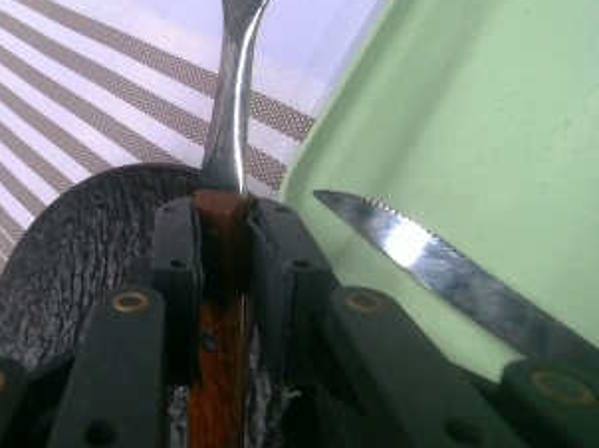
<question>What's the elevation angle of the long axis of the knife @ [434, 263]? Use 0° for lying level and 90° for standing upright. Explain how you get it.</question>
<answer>Ends: right [588, 373]; left [322, 183]
Axis, left to right (right, down, forward): (0.73, 0.61, -0.32)
Up: (-0.31, -0.14, -0.94)
Result: 0 degrees</answer>
